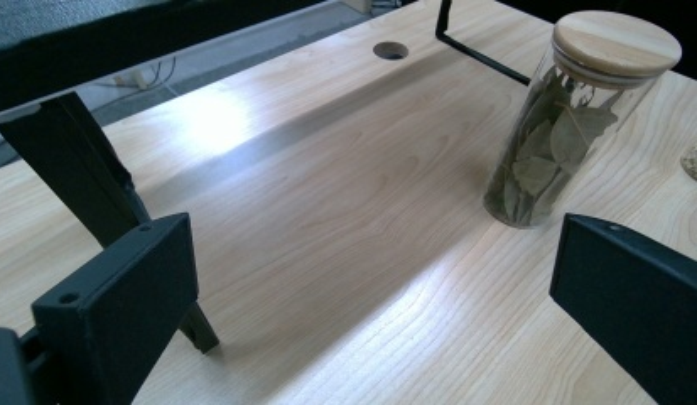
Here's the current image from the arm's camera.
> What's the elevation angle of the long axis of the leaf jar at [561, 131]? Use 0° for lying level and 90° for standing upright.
88 degrees
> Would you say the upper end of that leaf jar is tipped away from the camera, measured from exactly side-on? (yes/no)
no
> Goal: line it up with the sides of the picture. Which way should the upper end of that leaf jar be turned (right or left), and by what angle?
turn it left by 33 degrees
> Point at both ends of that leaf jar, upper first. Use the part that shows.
[634, 18] and [503, 222]
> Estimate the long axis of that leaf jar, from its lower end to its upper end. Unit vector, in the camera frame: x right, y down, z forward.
(0.06, -0.64, -0.77)
